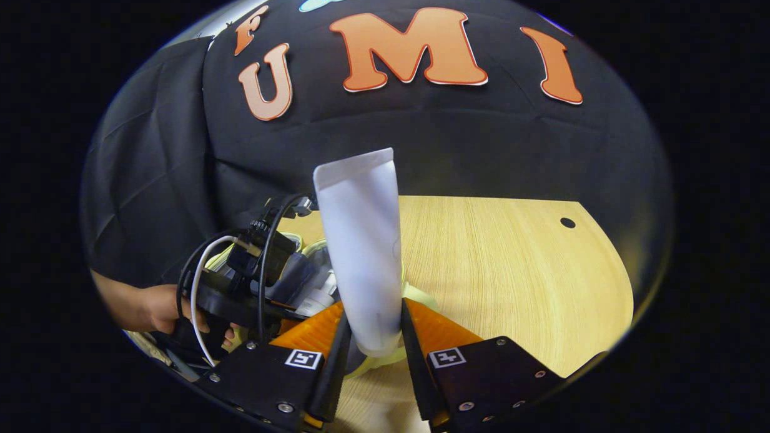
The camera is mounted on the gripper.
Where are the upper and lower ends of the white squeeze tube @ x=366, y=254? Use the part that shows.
x=354, y=150 and x=382, y=356
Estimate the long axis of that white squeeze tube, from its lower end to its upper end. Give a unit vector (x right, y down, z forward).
(-0.07, -0.95, -0.29)
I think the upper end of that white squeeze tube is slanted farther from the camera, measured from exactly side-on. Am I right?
no
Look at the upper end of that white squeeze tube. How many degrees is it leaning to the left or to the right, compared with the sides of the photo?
8 degrees left
